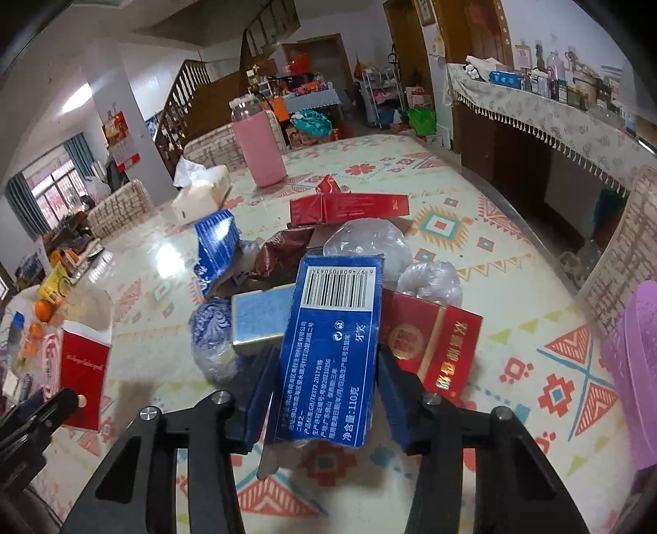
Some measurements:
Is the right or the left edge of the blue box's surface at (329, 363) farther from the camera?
the left edge
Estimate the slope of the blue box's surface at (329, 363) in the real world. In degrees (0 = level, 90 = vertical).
11 degrees
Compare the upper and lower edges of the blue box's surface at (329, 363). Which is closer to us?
the lower edge
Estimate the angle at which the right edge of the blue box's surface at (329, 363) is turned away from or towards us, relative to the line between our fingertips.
towards us by 12 degrees
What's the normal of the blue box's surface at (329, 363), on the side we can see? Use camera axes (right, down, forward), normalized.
[-0.19, -0.59, -0.78]
